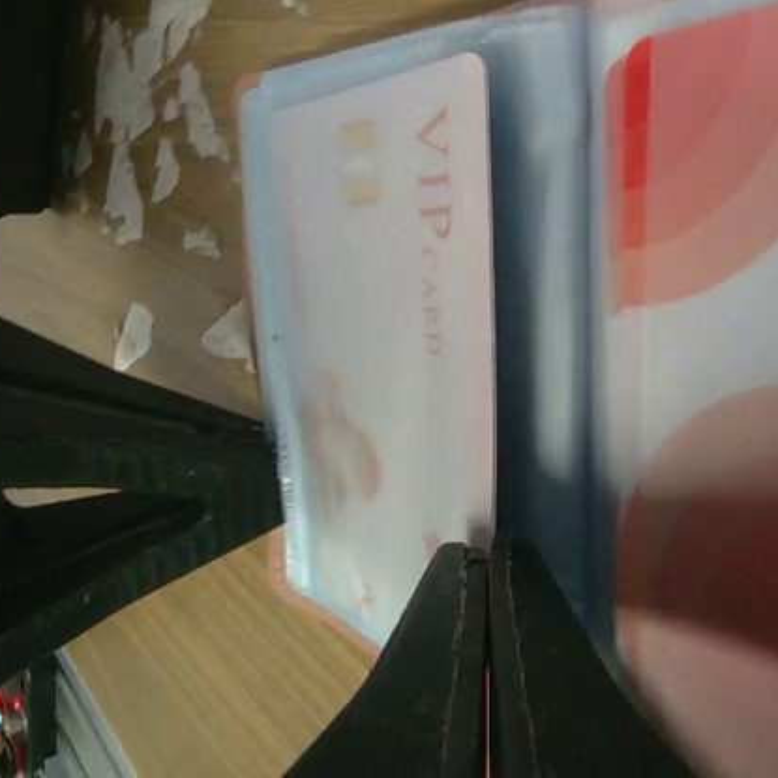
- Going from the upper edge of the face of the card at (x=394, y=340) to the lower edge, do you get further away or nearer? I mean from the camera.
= Further away
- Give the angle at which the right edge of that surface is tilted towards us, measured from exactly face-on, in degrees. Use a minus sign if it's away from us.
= 56
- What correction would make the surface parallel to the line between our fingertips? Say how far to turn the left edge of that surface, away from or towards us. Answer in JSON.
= {"turn": "towards", "degrees": 48}
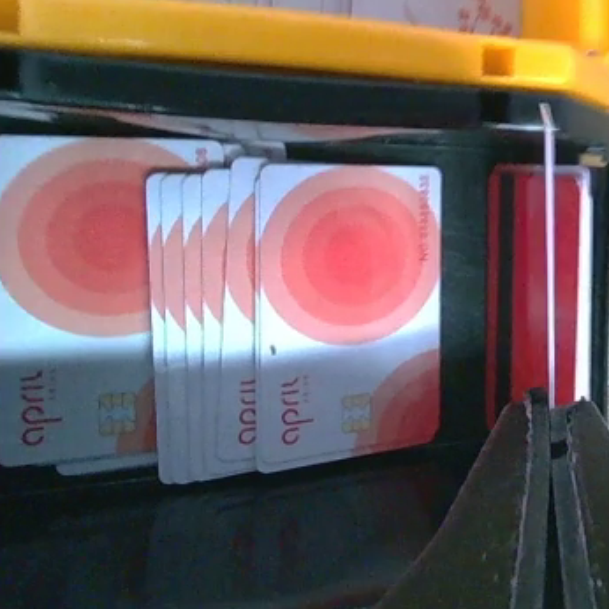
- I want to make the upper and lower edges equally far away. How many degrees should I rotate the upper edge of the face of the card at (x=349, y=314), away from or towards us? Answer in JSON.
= {"turn": "away", "degrees": 12}
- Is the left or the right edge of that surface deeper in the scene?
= The right edge
